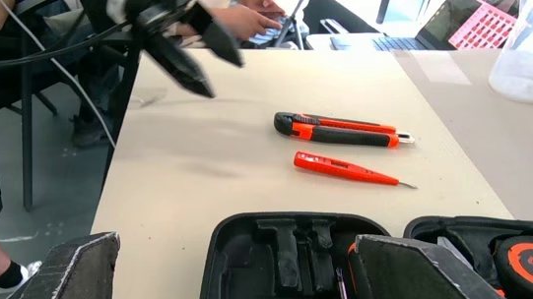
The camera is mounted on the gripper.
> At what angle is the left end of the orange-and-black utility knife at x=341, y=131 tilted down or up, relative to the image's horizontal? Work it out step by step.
Ends: left x=273, y=123; right x=414, y=140
Result: 7° up.
